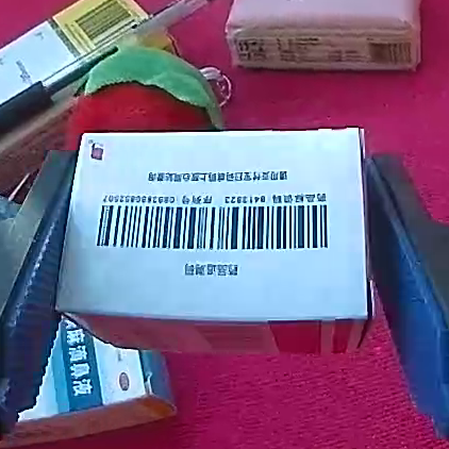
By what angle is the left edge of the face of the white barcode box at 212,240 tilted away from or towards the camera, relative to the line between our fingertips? 9 degrees away.
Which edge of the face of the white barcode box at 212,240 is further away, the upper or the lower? Upper.
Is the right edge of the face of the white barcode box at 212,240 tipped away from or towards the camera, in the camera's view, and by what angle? 10 degrees towards.
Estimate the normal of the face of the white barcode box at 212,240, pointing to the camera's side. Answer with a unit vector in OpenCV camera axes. (-0.15, -0.32, -0.93)
